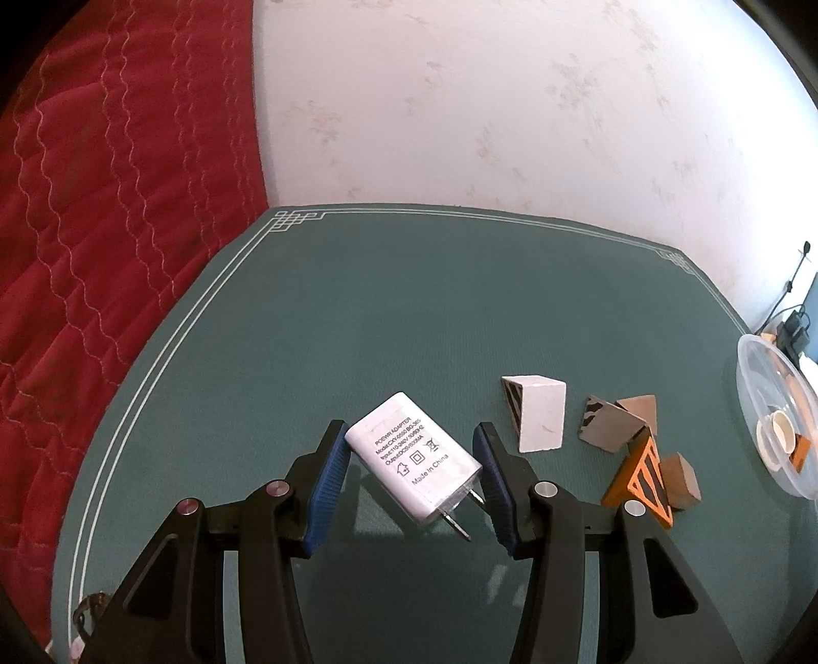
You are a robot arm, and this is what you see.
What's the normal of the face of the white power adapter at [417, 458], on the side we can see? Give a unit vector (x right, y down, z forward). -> (0.00, -0.71, -0.71)
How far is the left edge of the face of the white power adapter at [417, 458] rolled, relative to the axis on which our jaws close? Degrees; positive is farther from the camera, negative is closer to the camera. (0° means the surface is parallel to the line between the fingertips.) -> 1
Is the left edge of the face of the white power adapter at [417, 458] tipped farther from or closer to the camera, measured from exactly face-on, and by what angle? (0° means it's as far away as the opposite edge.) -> closer by 1°
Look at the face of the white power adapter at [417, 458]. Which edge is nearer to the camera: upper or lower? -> lower
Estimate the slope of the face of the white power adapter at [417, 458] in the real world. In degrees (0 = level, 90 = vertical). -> 3°
